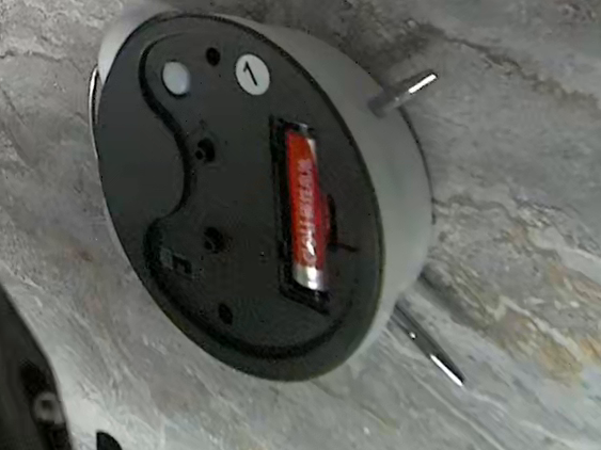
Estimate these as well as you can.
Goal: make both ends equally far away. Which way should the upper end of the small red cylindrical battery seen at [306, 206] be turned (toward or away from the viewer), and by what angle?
turn it 18 degrees away from the viewer
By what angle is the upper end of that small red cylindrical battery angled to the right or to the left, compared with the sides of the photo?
4 degrees left
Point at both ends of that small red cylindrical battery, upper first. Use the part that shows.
[299, 127] and [312, 291]
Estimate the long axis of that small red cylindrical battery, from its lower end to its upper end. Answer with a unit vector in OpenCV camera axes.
(0.03, -0.95, -0.32)
